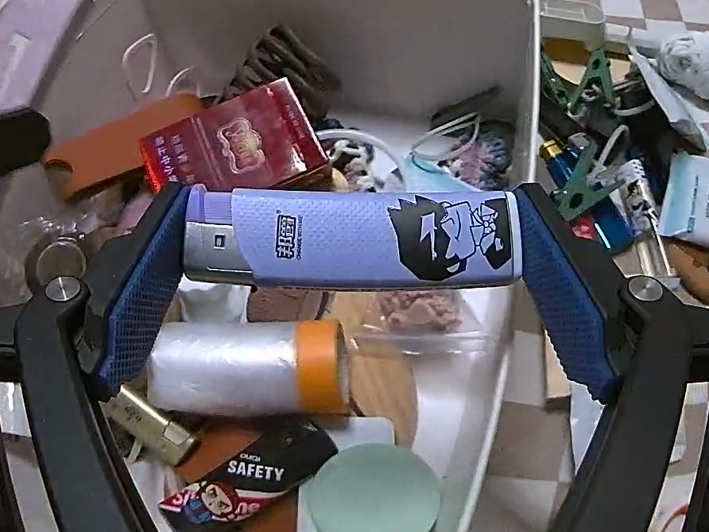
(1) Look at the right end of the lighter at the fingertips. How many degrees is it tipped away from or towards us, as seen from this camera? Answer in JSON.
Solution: {"direction": "towards", "degrees": 2}
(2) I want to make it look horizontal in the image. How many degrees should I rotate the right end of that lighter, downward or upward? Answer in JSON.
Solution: {"turn": "up", "degrees": 1}
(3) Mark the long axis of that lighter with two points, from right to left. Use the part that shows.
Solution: (523,237) and (183,234)
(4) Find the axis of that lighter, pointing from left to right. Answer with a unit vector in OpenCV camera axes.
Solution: (1.00, 0.01, -0.03)
